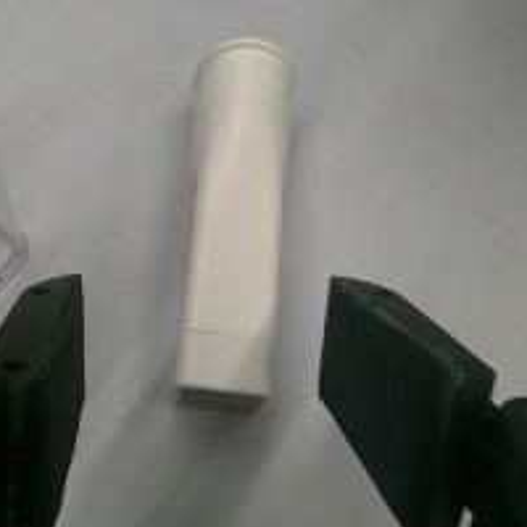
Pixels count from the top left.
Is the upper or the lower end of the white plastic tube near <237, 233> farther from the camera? the upper end
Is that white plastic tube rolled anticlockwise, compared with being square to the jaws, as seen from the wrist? no
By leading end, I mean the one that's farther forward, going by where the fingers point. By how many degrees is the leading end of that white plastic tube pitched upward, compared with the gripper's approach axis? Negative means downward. 50
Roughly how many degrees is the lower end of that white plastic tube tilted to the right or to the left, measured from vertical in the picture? to the left by 4 deg
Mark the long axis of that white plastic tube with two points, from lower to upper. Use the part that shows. <223, 410> and <250, 41>
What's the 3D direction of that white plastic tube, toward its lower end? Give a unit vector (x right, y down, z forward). x=-0.04, y=0.88, z=-0.47
